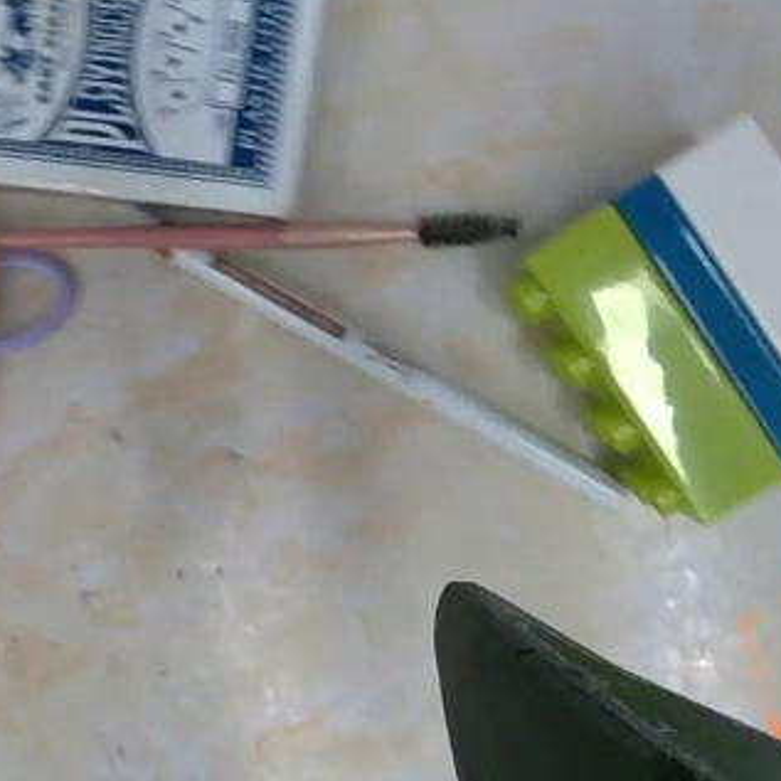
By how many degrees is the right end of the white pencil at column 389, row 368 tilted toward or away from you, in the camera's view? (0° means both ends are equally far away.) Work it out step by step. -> Ends: right column 624, row 499; left column 168, row 244
Axis, left to right (right, down, forward): [0.87, 0.50, 0.04]
Result: 2 degrees away
